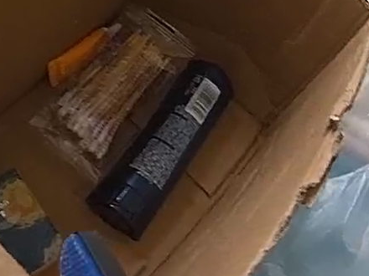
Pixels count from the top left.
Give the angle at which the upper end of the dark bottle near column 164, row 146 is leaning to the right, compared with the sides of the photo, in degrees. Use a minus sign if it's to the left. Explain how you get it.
Ends: upper column 217, row 65; lower column 108, row 224
Result: 34
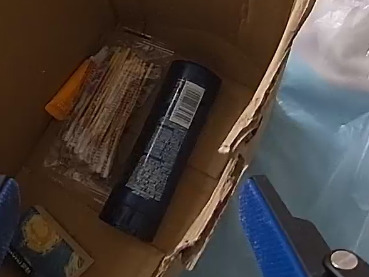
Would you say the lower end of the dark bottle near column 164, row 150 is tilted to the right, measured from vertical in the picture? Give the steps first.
Ends: lower column 125, row 232; upper column 201, row 66
Result: no
